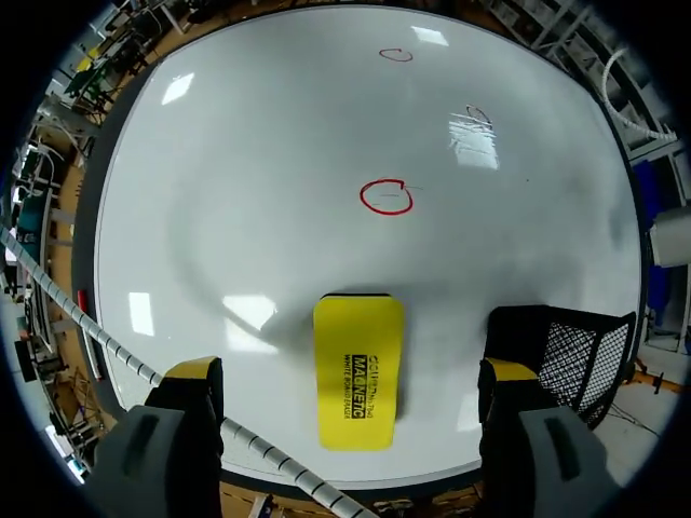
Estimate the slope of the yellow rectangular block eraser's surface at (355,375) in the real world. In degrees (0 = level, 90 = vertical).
2°
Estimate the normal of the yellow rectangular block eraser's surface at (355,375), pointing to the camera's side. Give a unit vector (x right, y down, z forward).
(-0.04, -0.08, -1.00)
